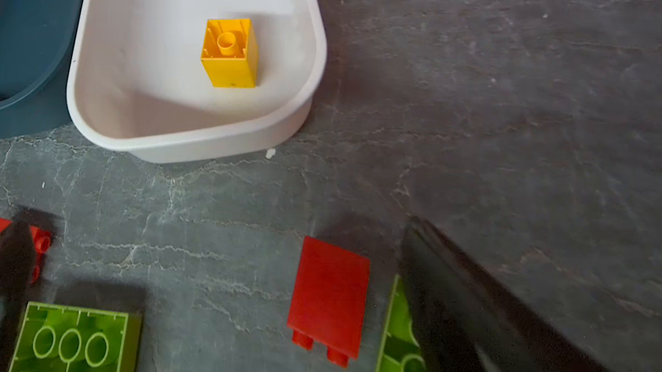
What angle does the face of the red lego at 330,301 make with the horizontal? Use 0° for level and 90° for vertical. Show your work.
Normal (right, down, forward): [0.01, -0.25, -0.97]
Up: [0.02, -0.24, -0.97]
Result: 1°.
